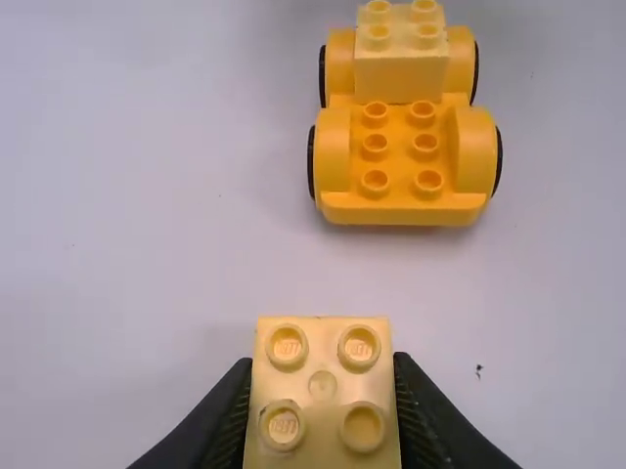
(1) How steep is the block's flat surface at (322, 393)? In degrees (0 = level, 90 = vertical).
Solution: 3 deg
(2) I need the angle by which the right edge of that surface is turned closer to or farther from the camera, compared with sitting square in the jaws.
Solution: 2 deg closer to the camera
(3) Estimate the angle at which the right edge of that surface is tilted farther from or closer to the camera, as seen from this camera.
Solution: 2 deg closer to the camera
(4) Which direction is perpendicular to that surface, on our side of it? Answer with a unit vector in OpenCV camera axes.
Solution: [-0.06, -0.50, -0.87]
